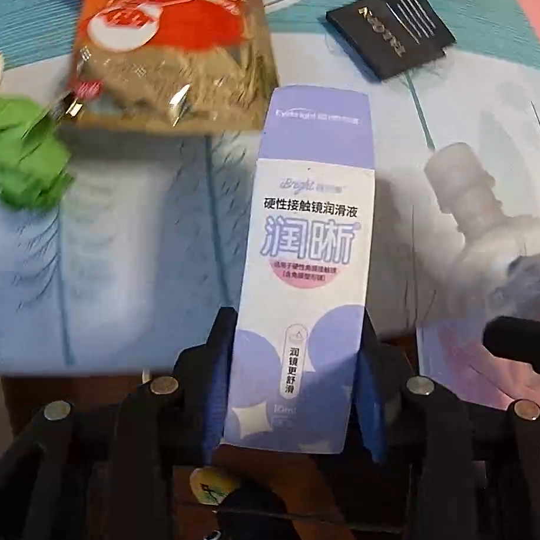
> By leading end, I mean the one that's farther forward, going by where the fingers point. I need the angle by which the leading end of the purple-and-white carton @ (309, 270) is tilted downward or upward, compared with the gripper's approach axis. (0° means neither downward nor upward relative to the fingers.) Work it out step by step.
Ends: upper (326, 87); lower (286, 452)
Axis, lower to upper (right, down, forward): [0.11, -0.99, -0.01]
Fingers: [0.03, -0.38, 0.92]
Result: up by 68 degrees
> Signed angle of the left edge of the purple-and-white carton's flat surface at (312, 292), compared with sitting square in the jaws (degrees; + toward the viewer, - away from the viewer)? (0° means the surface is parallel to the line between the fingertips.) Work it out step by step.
Normal (right, down, forward): [-0.03, 0.02, -1.00]
Line between the fingertips: [1.00, 0.01, -0.03]
Result: 0
